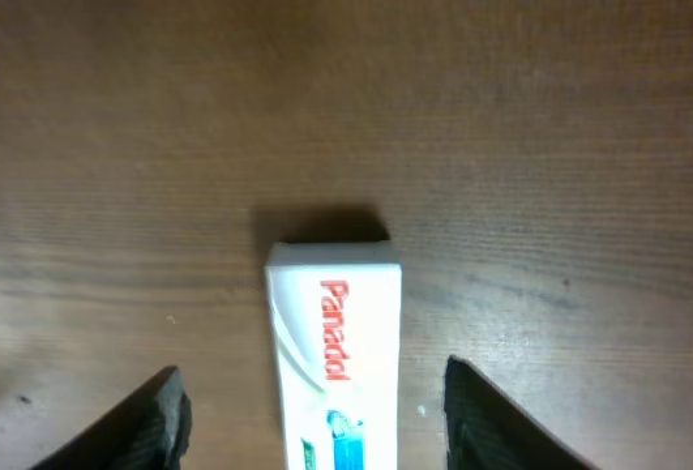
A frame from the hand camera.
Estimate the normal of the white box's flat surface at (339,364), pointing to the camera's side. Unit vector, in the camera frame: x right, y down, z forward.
[0.05, 0.37, -0.93]

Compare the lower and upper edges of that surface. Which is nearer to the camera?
The upper edge

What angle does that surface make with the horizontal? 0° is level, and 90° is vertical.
3 degrees

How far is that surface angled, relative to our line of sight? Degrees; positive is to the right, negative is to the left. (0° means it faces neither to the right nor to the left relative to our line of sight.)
2

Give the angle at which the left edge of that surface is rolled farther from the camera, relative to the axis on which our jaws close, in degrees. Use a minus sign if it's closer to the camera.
3

